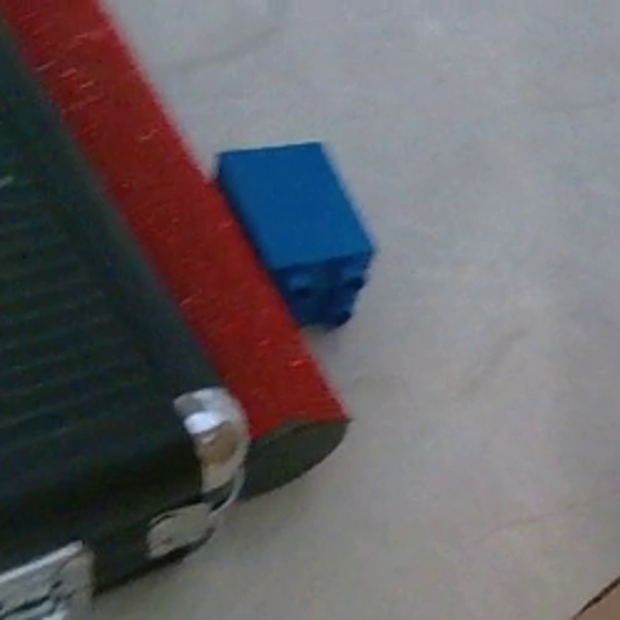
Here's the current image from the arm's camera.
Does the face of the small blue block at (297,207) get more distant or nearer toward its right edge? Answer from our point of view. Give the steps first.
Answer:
Normal (right, down, forward): x=0.21, y=-0.57, z=-0.79
Result: more distant
